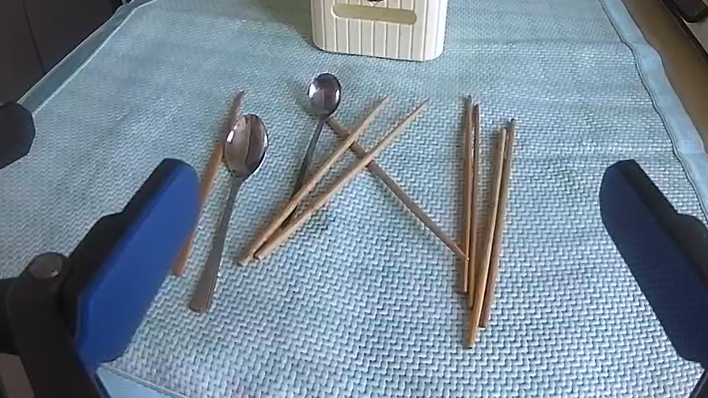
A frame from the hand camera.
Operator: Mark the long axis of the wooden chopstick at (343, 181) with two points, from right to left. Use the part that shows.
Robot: (427, 100) and (257, 258)
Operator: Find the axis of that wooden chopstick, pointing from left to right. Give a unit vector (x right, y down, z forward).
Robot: x=0.63, y=-0.63, z=0.46
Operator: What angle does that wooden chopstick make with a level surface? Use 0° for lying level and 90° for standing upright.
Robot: 3°
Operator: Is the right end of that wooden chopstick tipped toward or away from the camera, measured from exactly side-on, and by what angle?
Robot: 30° away from the camera
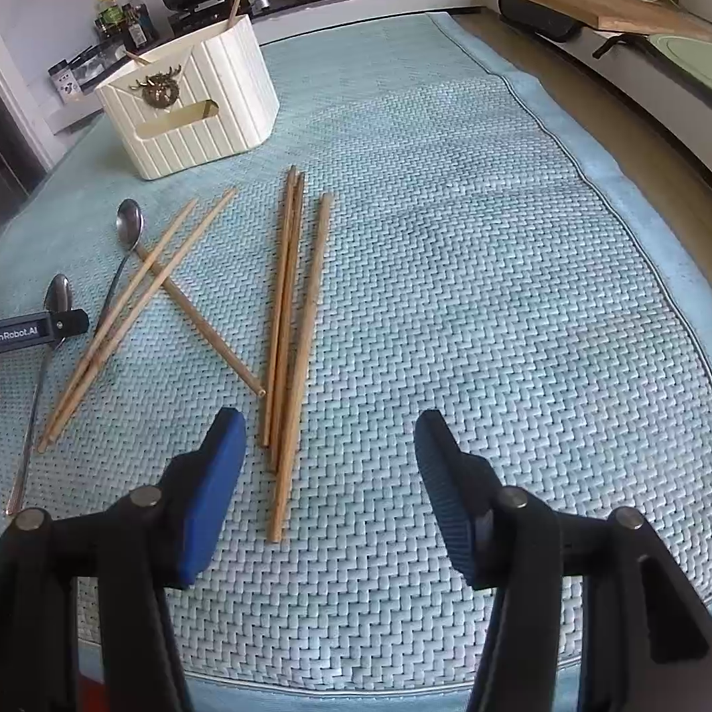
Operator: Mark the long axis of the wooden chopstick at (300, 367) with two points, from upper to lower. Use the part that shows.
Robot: (329, 193) and (275, 542)
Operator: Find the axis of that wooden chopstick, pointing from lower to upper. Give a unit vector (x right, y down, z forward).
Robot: x=0.06, y=-0.84, z=0.54
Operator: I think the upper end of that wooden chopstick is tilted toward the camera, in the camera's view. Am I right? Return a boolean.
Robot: false
